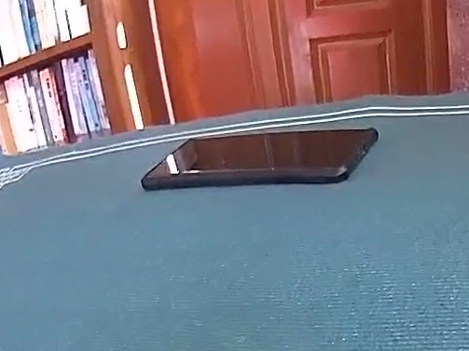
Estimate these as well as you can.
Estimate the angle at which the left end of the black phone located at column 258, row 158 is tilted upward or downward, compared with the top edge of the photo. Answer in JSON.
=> {"direction": "down", "degrees": 4}
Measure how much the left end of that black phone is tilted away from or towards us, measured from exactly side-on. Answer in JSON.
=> {"direction": "away", "degrees": 29}
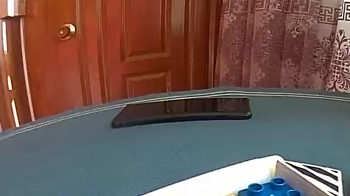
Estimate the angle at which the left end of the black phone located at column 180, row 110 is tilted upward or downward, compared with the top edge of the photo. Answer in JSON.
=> {"direction": "down", "degrees": 4}
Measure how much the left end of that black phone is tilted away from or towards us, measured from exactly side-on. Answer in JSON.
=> {"direction": "away", "degrees": 8}
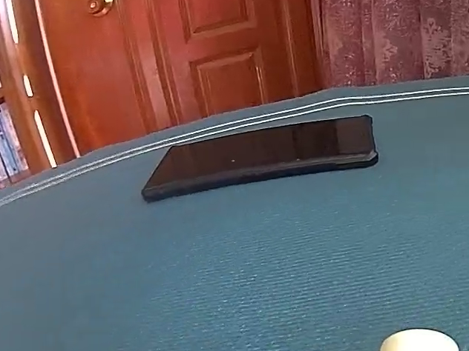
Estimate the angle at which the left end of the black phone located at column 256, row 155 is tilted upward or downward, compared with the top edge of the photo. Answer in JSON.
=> {"direction": "down", "degrees": 11}
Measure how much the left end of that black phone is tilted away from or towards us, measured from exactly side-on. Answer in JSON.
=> {"direction": "away", "degrees": 11}
